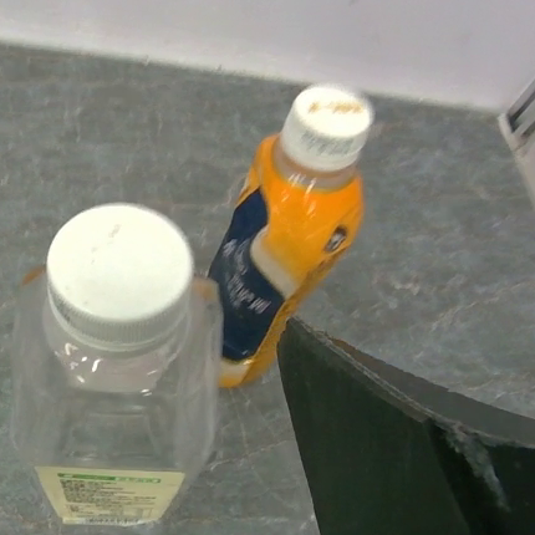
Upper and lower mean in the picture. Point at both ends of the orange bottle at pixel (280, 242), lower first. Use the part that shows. (228, 387) and (335, 85)
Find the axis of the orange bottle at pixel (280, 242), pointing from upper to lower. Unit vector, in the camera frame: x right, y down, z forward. (-0.22, 0.66, 0.71)
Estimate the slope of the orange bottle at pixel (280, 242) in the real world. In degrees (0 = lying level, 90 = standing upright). 80°.
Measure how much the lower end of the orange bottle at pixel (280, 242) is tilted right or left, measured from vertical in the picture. 19° left.
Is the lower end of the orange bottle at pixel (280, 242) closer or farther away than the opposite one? Farther away.
